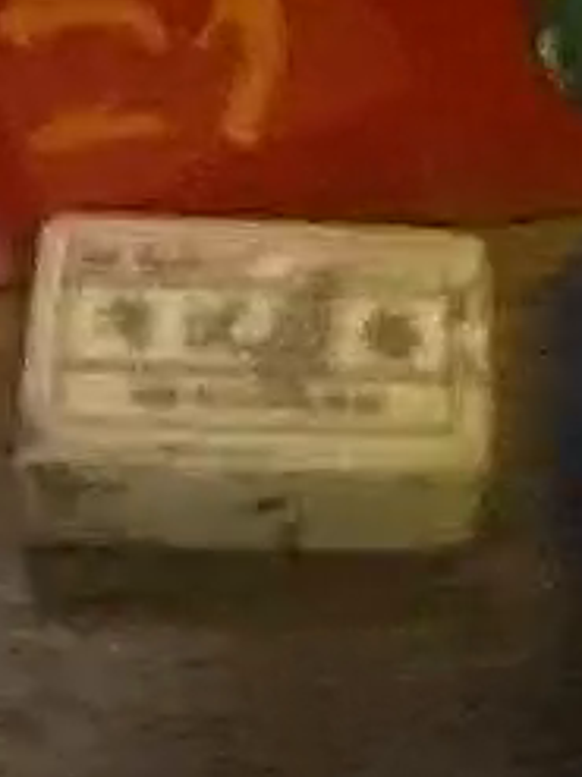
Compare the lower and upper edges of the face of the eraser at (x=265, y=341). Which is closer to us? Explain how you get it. Normal (right, down, forward): [0.05, -0.55, -0.83]
Result: lower
